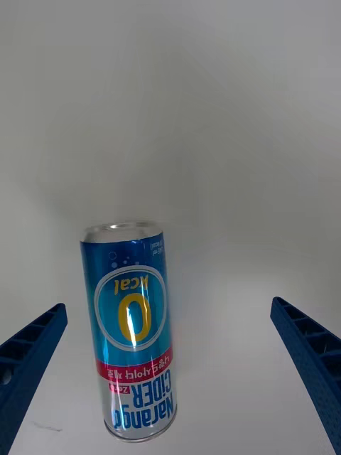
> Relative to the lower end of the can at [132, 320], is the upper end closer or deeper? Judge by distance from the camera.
closer
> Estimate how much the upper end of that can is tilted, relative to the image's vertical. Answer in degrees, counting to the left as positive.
3
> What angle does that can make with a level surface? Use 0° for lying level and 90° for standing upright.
1°
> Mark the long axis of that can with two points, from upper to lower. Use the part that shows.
[126, 222] and [139, 441]
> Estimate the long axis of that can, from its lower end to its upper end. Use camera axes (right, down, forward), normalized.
(-0.04, -0.99, -0.12)
